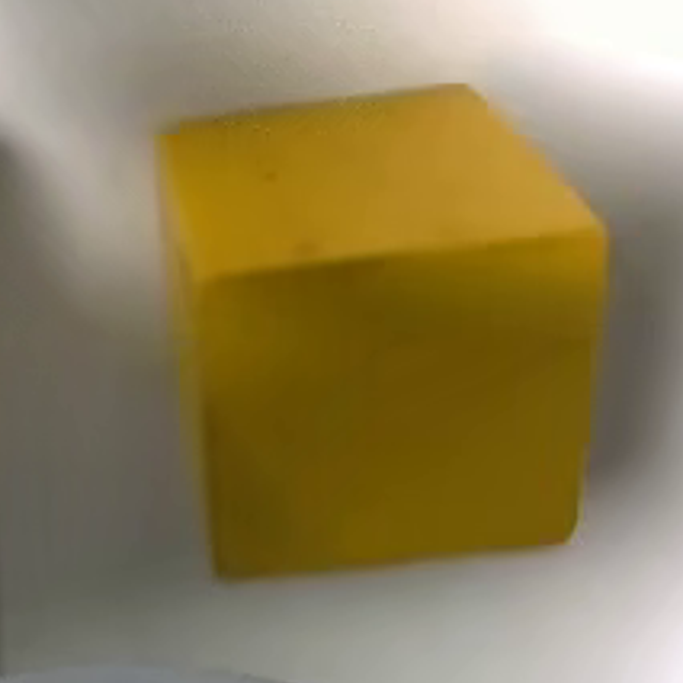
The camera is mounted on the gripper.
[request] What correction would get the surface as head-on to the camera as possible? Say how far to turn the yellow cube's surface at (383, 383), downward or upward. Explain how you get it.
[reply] Normal (right, down, forward): x=0.23, y=0.47, z=-0.85
Result: turn it 31 degrees upward
